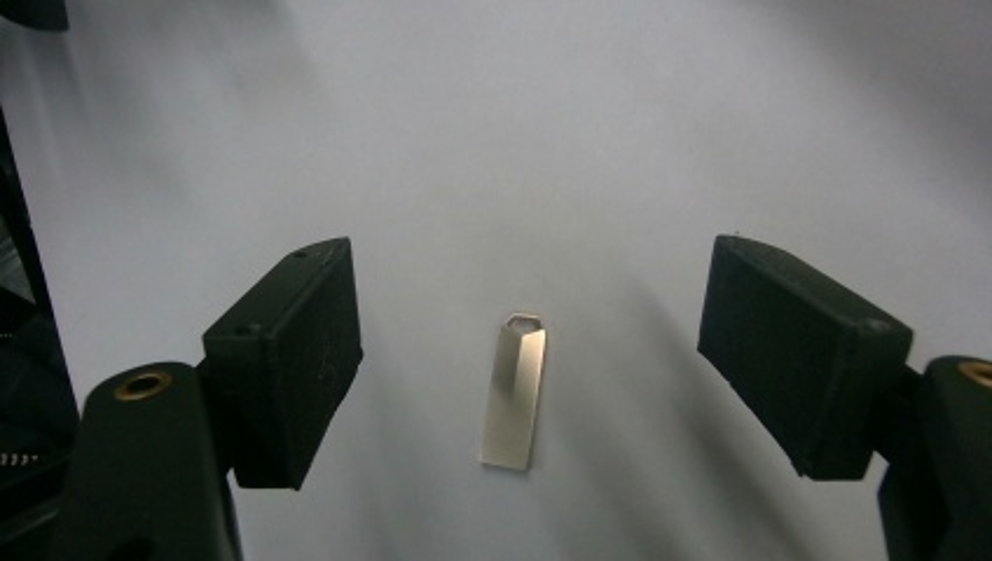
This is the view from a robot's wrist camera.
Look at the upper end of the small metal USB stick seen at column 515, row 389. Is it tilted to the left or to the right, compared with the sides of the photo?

to the right

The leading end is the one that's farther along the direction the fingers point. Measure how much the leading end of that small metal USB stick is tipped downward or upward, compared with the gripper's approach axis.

upward by 55°

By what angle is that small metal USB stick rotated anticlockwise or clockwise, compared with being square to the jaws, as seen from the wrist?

clockwise by 12°

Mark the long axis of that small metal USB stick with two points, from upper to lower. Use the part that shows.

column 527, row 315 and column 502, row 468

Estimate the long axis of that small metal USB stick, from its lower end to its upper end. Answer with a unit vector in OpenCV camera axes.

(0.18, -0.94, 0.29)

